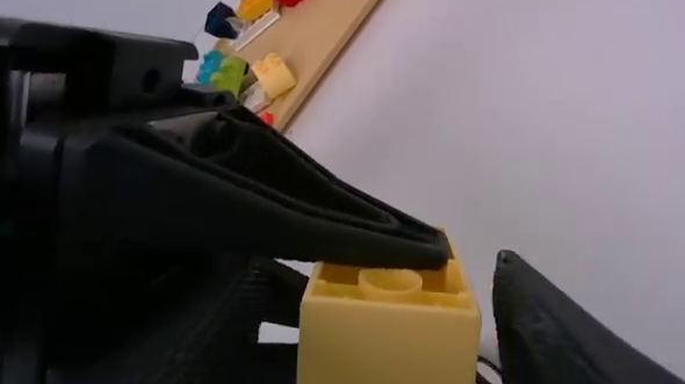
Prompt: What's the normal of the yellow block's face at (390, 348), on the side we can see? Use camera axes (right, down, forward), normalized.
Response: [-0.22, 0.02, -0.97]

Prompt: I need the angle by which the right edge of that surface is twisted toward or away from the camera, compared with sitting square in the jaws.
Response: Toward by 8°.

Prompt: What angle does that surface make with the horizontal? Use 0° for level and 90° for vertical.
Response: 38°.

